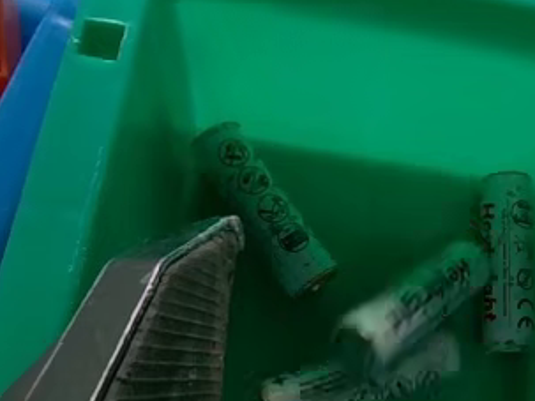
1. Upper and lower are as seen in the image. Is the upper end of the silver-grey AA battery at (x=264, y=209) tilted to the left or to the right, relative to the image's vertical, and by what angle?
To the left by 35 deg
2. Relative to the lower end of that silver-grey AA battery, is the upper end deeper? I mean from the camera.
Yes
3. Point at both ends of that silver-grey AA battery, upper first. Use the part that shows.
(x=208, y=129) and (x=319, y=288)
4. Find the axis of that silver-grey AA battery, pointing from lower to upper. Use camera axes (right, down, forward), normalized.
[-0.56, -0.80, 0.24]
